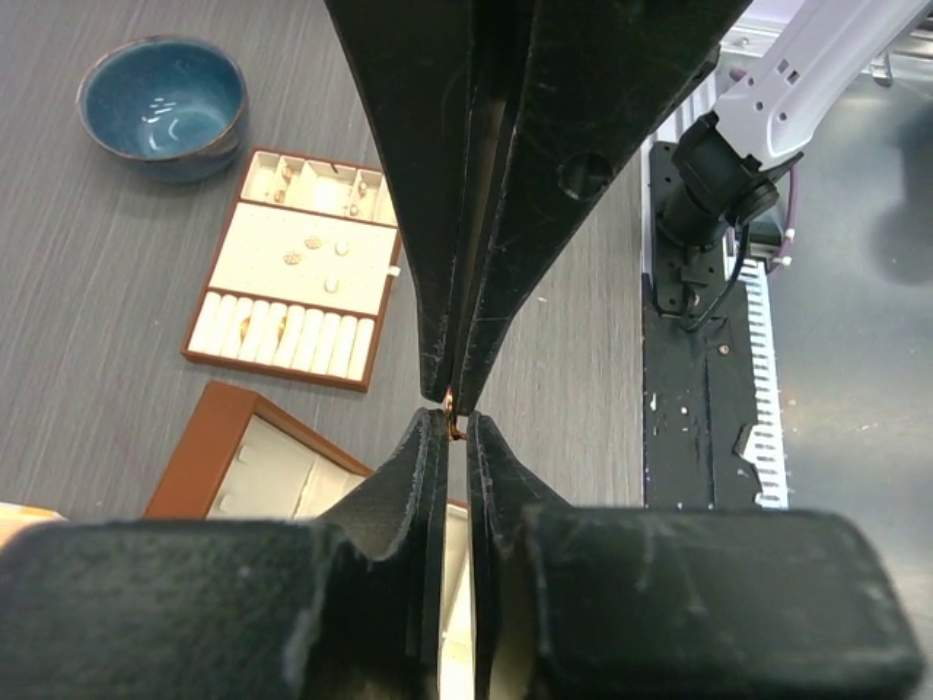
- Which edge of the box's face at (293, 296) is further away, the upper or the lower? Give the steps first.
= Normal (right, down, forward): (0.08, -0.33, -0.94)
Result: upper
